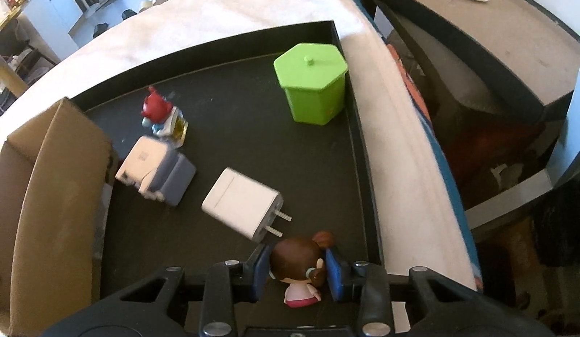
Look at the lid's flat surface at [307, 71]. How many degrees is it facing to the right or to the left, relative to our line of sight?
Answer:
10° to the left.
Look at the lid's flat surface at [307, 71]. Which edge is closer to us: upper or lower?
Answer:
The lower edge.
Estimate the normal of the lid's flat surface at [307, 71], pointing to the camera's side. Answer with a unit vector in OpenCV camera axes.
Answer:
[-0.18, -0.43, -0.89]
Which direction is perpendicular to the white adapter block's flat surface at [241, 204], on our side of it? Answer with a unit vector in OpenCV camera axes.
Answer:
[-0.15, -0.46, -0.88]
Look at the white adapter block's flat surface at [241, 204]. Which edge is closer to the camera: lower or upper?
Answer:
The lower edge.
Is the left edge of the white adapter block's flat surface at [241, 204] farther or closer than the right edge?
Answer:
Farther.
